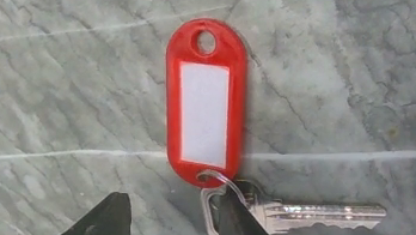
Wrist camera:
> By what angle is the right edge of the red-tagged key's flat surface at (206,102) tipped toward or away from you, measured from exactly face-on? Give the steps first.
Normal (right, down, forward): (-0.29, 0.35, -0.89)
Result: toward me by 18°
